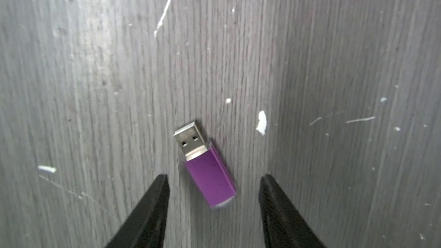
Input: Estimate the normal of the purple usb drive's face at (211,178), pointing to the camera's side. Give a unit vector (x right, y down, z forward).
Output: x=0.20, y=0.39, z=-0.90
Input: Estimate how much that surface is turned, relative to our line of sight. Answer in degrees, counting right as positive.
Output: 11
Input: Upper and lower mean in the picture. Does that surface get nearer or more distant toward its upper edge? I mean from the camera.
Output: Nearer
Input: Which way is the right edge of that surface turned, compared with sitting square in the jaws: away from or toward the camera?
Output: Away
